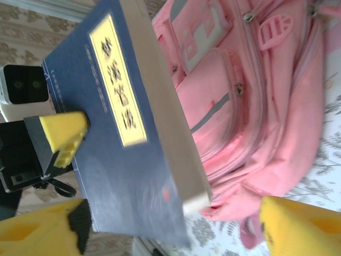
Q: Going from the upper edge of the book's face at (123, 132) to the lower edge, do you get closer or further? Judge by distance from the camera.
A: further
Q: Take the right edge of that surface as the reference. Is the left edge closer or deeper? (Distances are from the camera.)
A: deeper
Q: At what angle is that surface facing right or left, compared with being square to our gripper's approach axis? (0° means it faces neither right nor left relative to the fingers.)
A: 38° left
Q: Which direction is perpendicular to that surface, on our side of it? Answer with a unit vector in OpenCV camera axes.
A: (-0.60, 0.18, -0.78)
